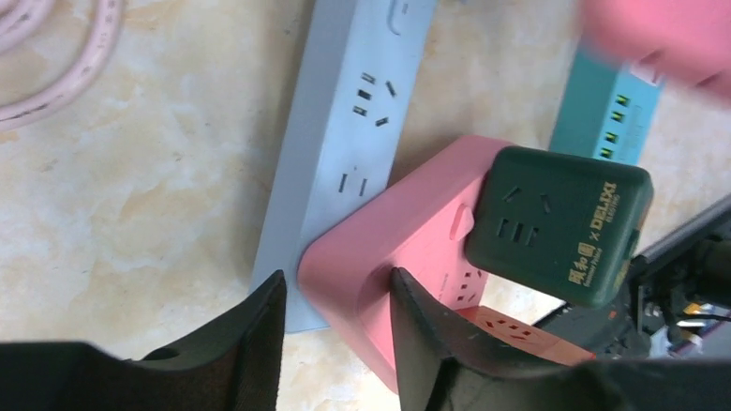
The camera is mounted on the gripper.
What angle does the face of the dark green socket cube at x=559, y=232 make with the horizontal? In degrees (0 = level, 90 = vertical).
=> 65 deg
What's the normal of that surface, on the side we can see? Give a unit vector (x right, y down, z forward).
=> [-0.53, -0.10, -0.84]
